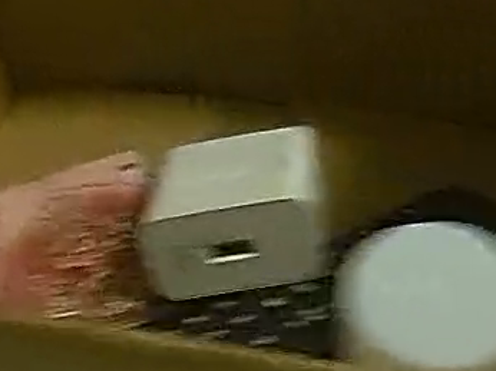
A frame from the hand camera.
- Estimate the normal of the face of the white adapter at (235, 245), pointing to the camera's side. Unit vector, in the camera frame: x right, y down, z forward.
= [-0.08, 0.25, -0.96]
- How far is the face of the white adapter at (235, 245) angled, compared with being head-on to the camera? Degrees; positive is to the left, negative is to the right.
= 5
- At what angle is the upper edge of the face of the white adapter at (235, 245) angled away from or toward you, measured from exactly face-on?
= 19 degrees toward
